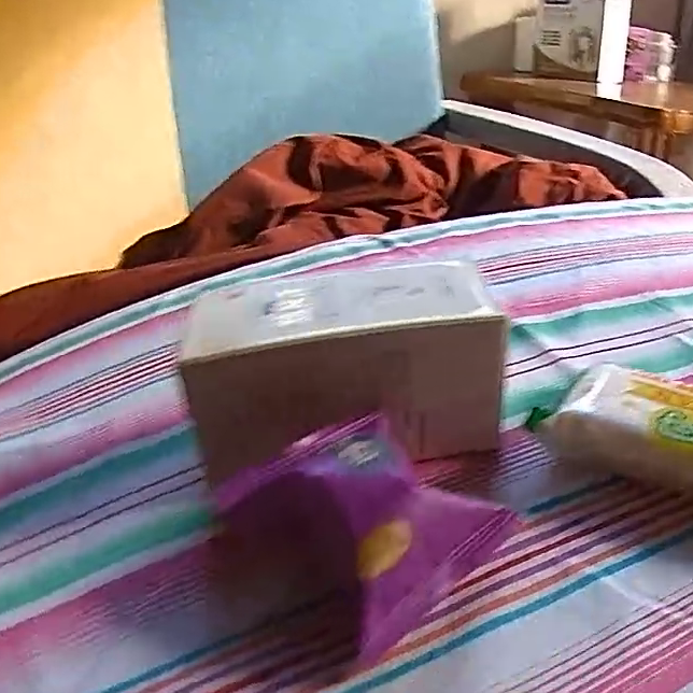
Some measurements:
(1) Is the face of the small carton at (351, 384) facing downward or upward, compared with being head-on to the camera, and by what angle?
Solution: 29 degrees down
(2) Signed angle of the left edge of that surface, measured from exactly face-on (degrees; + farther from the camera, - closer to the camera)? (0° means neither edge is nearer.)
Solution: -6
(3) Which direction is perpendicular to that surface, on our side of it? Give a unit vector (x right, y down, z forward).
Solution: [0.07, 0.43, -0.90]
